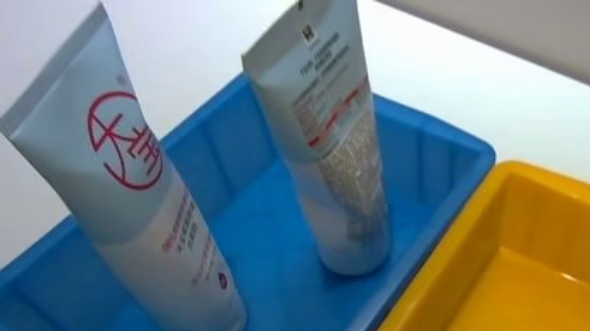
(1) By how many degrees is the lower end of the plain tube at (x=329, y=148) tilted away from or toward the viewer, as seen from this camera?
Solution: Away by 50°.
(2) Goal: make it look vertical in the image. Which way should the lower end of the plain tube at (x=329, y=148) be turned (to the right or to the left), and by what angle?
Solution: Turn it left by 14°.
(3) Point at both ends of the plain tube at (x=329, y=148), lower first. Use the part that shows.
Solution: (x=360, y=275) and (x=293, y=1)
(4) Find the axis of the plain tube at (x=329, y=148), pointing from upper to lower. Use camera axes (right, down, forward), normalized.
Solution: x=0.20, y=0.65, z=0.74
